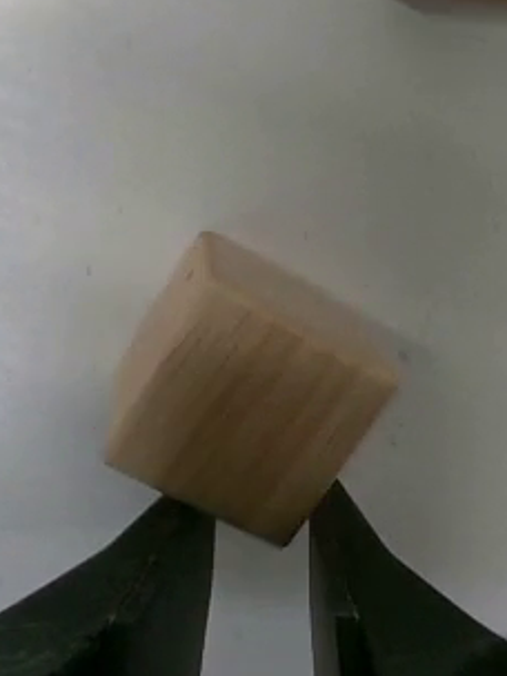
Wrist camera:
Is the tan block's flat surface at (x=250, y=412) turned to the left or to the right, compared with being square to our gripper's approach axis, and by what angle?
4 degrees right.
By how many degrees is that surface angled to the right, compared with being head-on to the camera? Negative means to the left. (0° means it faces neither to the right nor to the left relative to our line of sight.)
1
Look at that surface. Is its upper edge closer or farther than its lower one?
Closer.
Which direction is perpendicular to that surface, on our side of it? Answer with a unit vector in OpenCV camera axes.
[0.01, 0.24, -0.97]
